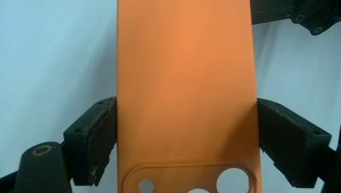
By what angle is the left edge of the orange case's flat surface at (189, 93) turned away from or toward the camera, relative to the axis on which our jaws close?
1 degree toward
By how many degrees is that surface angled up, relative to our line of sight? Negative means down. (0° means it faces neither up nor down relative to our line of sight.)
6
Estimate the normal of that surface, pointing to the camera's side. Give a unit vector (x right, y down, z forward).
(0.02, -0.08, -1.00)
